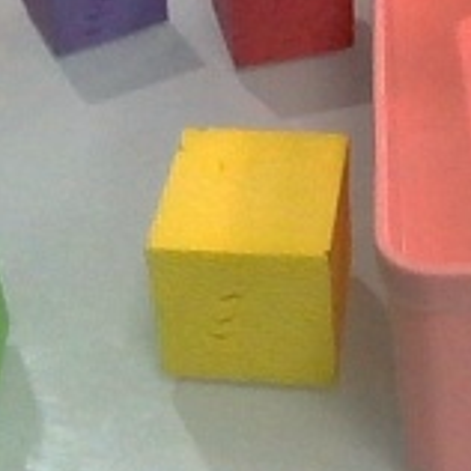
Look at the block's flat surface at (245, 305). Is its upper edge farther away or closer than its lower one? Closer
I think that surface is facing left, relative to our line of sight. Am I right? Yep
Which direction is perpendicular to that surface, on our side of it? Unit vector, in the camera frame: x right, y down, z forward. (-0.17, 0.69, -0.71)
